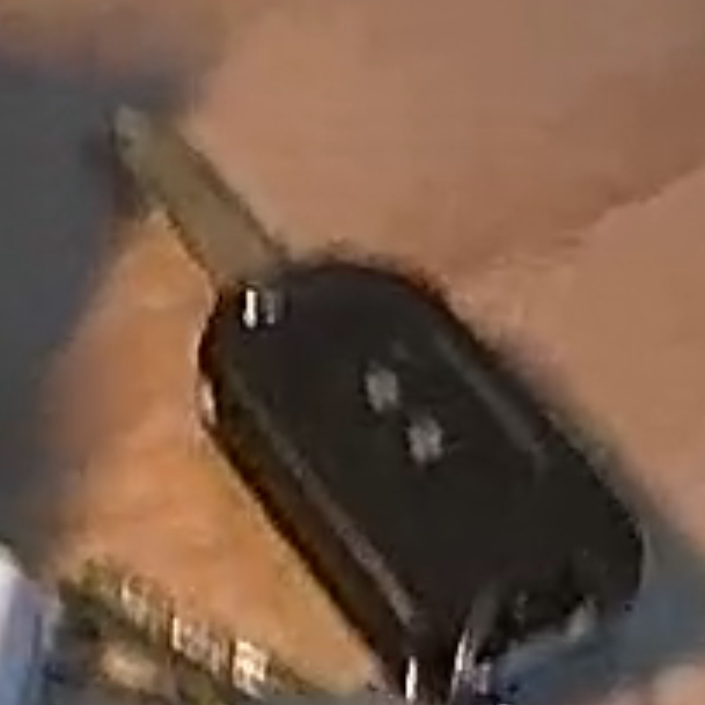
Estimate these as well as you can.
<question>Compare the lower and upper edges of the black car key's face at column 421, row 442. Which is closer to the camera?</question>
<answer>Lower.</answer>
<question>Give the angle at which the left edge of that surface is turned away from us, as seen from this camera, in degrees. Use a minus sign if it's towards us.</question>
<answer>-6</answer>
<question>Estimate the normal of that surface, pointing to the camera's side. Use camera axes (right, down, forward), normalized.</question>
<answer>x=0.05, y=-0.73, z=-0.68</answer>
